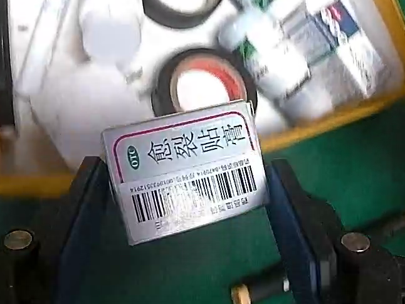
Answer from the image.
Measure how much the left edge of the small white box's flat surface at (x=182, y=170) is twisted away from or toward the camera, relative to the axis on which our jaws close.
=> Toward the camera by 12°.
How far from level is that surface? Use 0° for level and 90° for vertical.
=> 8°.
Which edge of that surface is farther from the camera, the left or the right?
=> The right edge.
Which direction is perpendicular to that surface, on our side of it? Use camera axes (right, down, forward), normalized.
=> (0.26, -0.12, -0.96)
